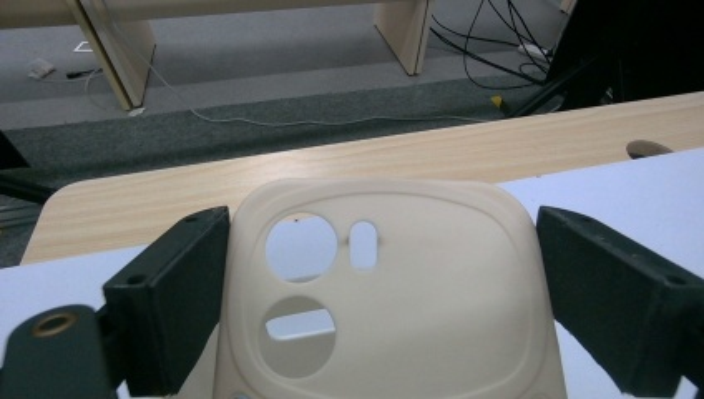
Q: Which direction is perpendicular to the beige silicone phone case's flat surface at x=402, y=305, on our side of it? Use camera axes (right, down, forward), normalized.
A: (0.00, -0.15, -0.99)
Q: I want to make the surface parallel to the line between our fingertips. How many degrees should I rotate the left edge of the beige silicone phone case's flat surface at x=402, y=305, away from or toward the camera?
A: 0 degrees
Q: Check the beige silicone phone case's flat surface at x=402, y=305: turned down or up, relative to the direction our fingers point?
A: Up
